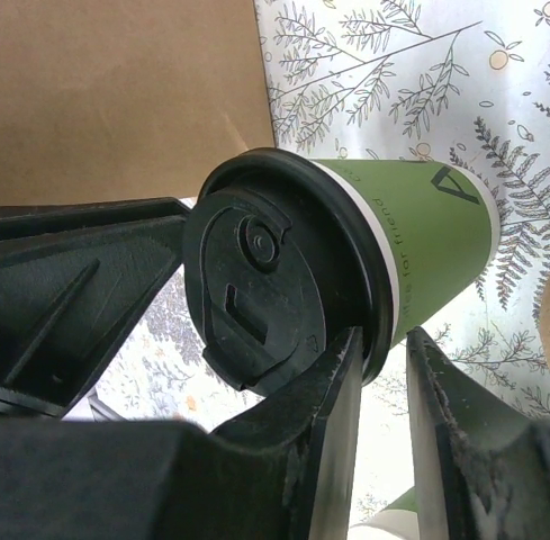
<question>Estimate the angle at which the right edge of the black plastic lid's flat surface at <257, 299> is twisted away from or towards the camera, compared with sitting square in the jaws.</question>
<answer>34° towards.</answer>
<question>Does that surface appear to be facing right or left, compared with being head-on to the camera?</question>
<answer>Left.</answer>
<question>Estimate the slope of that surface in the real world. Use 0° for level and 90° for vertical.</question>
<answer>4°.</answer>
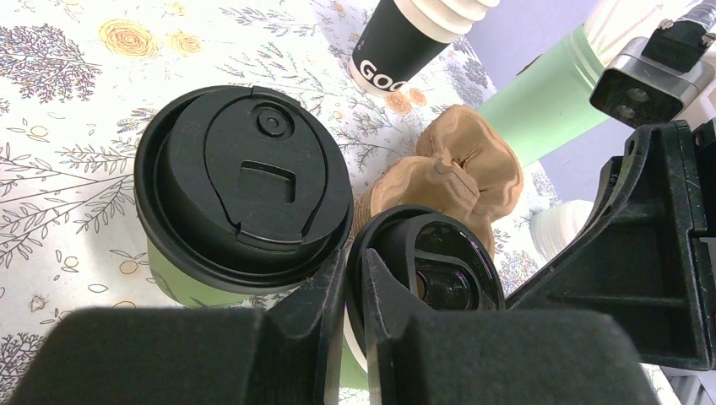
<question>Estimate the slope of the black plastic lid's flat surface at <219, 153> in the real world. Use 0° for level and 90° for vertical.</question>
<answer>0°.</answer>
